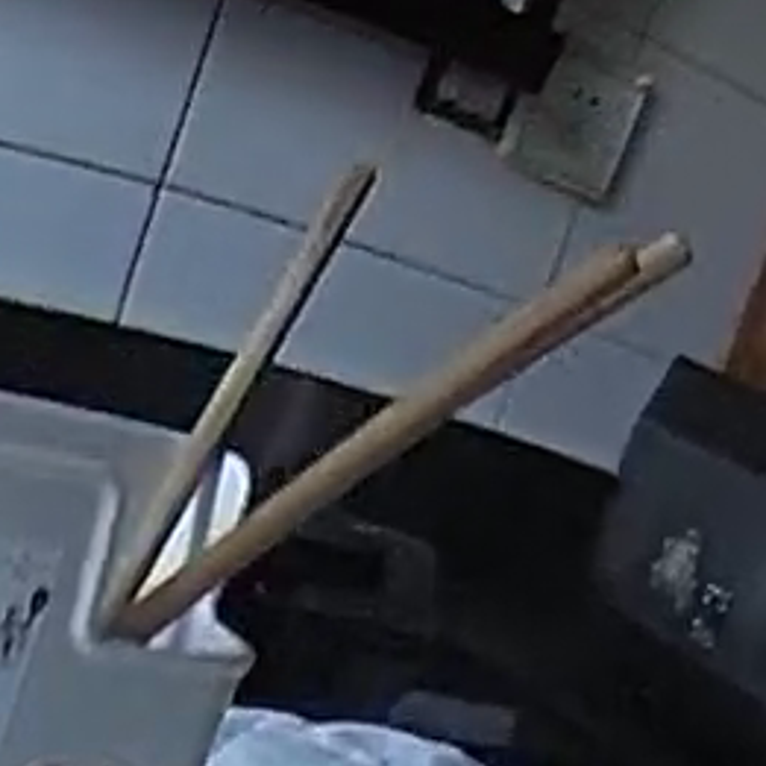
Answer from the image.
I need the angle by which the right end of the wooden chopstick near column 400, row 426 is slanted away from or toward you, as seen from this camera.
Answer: toward by 17 degrees
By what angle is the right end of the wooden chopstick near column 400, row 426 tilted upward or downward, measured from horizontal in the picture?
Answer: up by 36 degrees
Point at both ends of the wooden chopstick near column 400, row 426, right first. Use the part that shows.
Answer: column 680, row 234 and column 126, row 632
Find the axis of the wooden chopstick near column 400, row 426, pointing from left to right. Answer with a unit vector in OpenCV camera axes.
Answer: [0.75, -0.60, -0.28]
